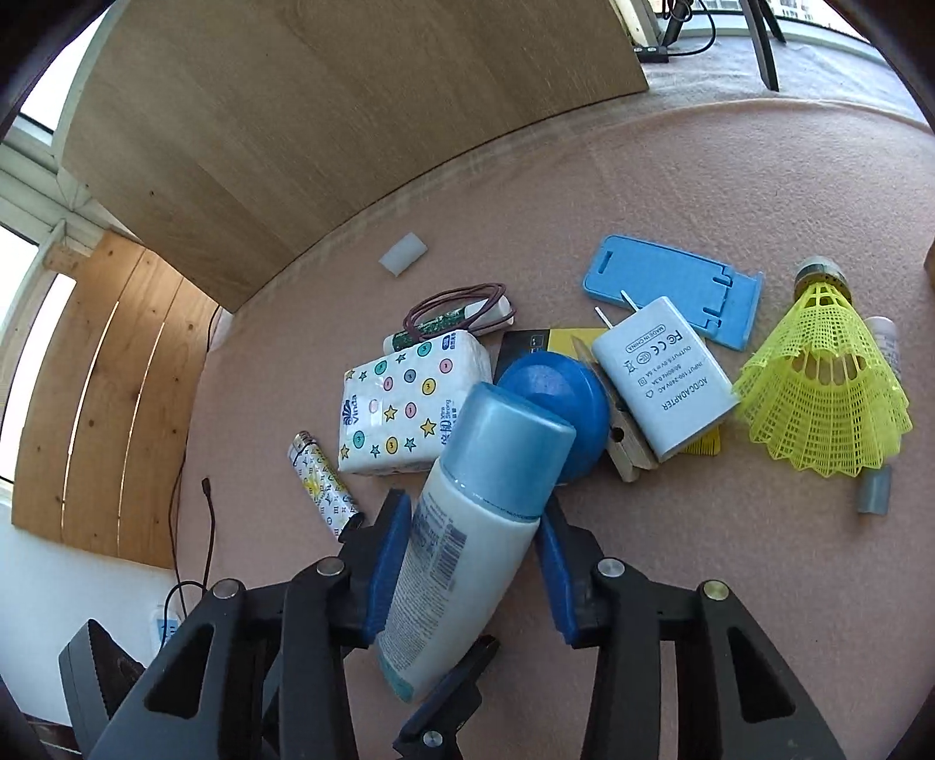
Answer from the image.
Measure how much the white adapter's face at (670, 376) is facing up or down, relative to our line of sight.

up by 19°

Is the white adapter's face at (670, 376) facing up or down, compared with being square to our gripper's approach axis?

up

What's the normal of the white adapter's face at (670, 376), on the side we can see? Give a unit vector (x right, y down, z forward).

[-0.50, -0.32, -0.81]

